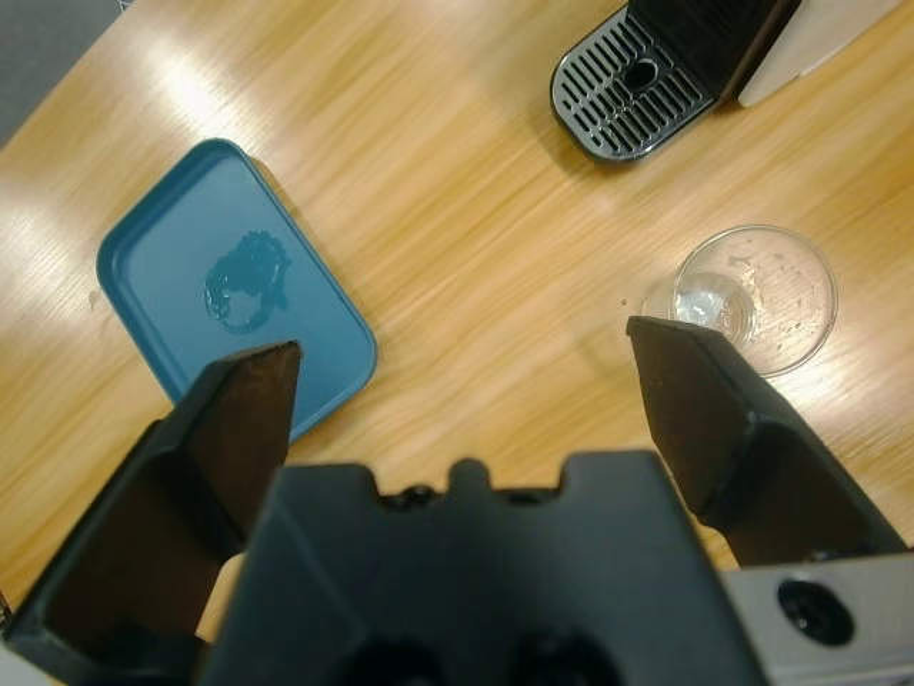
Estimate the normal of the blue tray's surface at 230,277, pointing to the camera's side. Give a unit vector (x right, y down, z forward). x=-0.22, y=-0.03, z=-0.97
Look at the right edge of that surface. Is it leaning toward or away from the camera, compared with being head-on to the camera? Toward.
